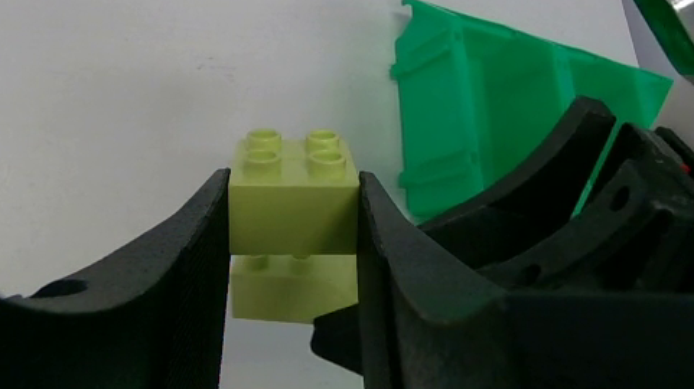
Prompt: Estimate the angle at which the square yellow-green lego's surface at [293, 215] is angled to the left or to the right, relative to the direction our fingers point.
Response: 6 degrees to the right

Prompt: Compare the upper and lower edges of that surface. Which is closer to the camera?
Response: the upper edge

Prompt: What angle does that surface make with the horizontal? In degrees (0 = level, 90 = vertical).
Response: 40 degrees

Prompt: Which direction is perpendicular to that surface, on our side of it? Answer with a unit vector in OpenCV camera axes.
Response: [0.11, 0.39, -0.91]

